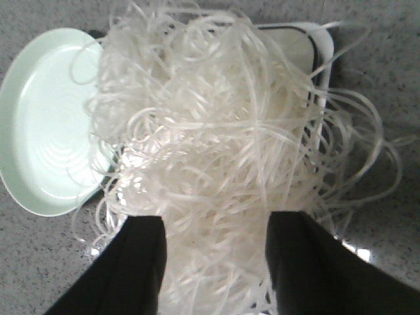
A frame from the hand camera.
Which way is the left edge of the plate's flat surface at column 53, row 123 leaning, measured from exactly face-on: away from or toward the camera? away from the camera
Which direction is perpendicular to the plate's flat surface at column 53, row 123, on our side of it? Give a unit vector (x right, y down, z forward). [-0.44, -0.04, -0.90]
